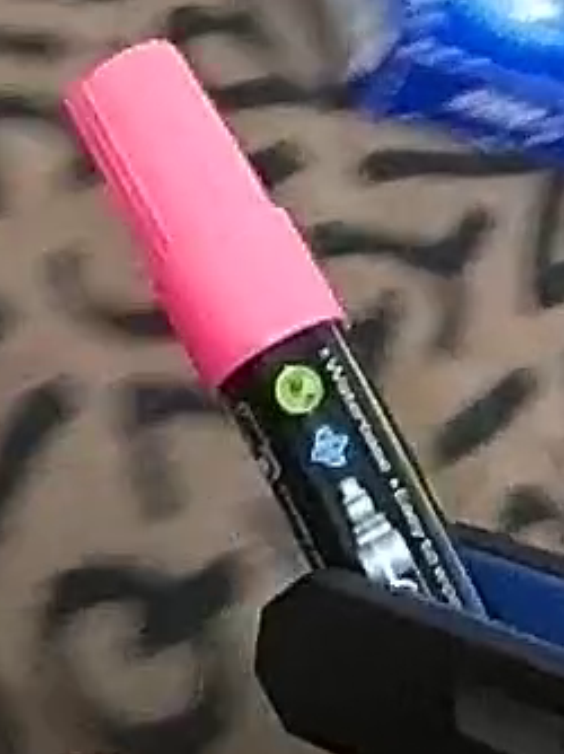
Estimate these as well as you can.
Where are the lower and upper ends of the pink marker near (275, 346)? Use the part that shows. (431, 638) and (109, 59)
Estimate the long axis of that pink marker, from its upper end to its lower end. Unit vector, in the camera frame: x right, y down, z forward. [0.48, 0.85, -0.23]
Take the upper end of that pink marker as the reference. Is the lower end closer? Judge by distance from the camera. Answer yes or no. Yes.
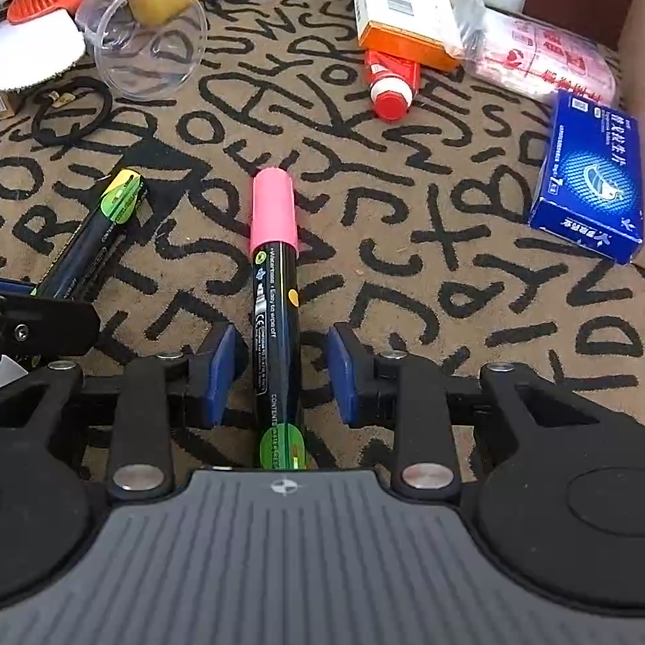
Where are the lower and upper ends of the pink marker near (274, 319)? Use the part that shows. (279, 470) and (270, 168)
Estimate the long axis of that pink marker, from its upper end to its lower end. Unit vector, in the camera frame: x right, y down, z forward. [0.08, 0.87, -0.49]
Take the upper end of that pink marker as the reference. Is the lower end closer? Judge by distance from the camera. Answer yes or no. Yes.
